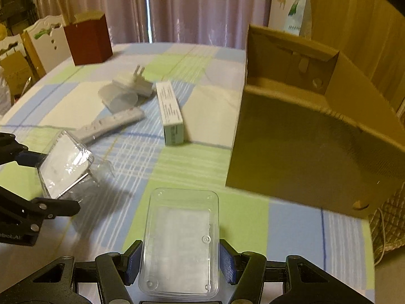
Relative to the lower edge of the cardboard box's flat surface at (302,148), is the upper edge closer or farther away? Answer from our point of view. closer
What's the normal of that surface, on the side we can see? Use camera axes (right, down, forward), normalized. [-0.22, 0.69, -0.69]
